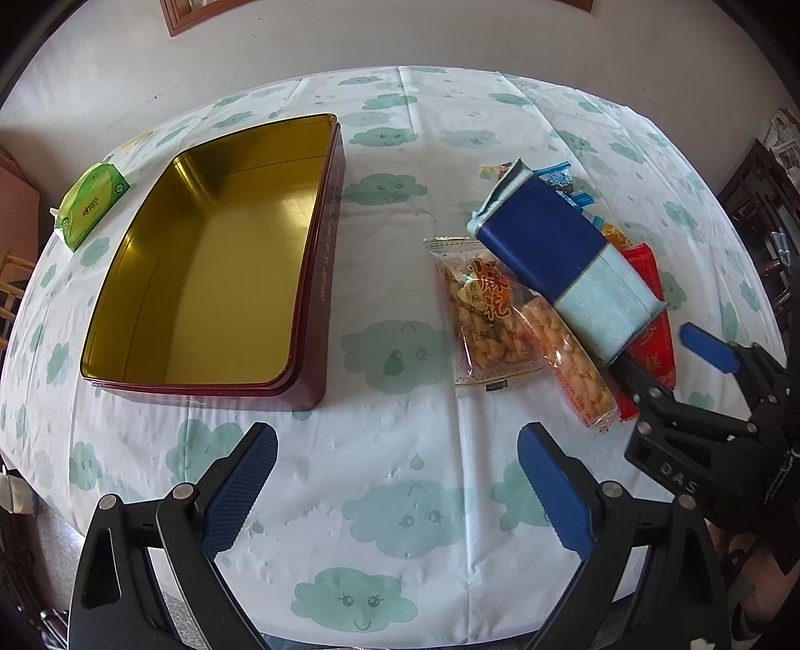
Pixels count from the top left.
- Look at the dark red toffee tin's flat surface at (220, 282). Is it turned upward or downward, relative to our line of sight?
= upward
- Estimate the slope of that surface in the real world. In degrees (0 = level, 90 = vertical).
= 1 degree
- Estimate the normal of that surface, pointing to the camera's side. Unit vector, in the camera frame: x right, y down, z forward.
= (0.00, -0.43, -0.90)
